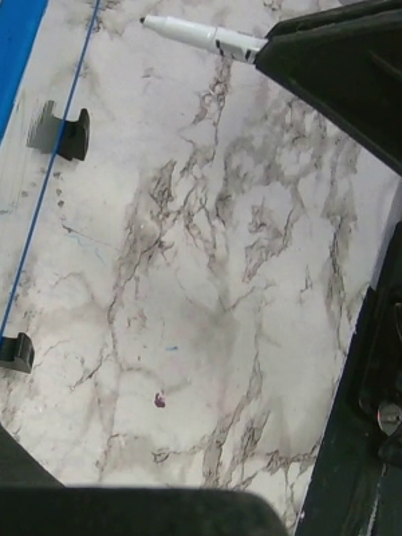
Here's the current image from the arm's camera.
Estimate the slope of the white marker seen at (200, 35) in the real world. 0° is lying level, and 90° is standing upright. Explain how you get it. Ends: left (141, 19); right (262, 52)
Axis, right to left (right, down, forward): x=-0.92, y=-0.34, z=-0.21
Up: x=0.70, y=-0.26, z=-0.66
Result: 25°
